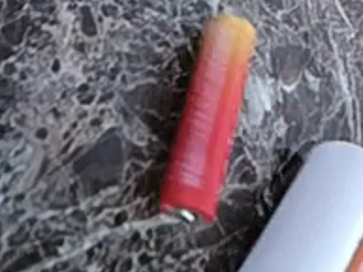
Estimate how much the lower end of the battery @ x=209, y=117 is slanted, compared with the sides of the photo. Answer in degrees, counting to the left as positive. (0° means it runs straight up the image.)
15
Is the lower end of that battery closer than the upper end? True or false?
True
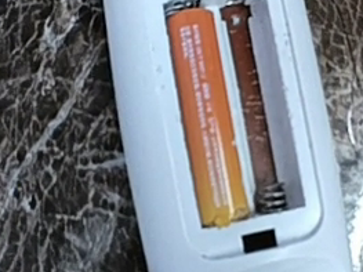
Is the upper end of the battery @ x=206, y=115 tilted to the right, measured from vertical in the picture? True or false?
False
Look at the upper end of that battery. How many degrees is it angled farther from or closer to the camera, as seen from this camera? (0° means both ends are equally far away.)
Farther from the camera by 7 degrees
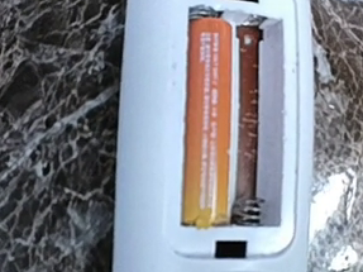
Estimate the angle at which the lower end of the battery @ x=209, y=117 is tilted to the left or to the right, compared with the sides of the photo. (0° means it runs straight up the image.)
To the left by 1 degree
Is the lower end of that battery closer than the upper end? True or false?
True
